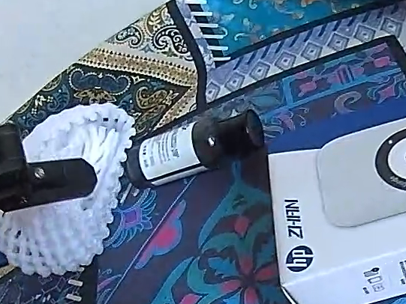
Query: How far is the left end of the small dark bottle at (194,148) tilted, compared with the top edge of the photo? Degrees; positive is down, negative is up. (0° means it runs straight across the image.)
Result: 19
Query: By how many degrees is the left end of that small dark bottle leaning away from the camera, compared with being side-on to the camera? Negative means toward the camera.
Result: 21
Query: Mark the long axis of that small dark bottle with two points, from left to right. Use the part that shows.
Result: (126,173) and (262,126)
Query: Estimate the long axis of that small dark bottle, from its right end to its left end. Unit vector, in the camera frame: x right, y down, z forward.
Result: (-0.90, 0.28, 0.34)
